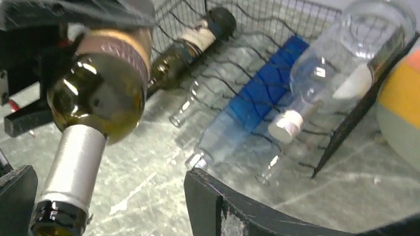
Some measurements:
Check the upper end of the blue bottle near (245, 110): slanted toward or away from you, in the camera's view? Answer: away
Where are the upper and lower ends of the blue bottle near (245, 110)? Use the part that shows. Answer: (304, 40) and (193, 172)
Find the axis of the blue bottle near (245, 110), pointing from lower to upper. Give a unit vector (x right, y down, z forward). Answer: x=0.60, y=-0.71, z=0.37
